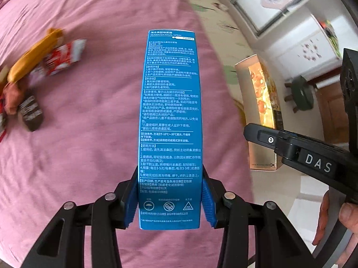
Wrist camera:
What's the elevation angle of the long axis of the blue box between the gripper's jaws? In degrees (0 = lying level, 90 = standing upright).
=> 1 deg
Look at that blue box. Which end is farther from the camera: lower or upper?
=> upper
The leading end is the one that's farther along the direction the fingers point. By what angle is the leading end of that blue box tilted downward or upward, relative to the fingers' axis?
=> 66 deg up
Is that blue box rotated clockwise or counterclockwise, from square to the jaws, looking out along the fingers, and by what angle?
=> 1 deg CW
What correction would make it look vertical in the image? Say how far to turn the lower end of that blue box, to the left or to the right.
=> turn it 1 deg right
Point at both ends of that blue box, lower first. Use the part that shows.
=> column 168, row 231 and column 173, row 29
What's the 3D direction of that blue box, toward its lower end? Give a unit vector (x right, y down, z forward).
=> x=-0.01, y=0.99, z=-0.14
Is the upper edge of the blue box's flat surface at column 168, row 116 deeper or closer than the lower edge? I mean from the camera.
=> deeper
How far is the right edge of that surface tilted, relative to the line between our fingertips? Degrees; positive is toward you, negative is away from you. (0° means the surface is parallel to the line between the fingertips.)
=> -3
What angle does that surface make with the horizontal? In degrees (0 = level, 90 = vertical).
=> 9 deg
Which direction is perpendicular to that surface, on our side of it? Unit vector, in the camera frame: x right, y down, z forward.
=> x=0.13, y=-0.13, z=-0.98
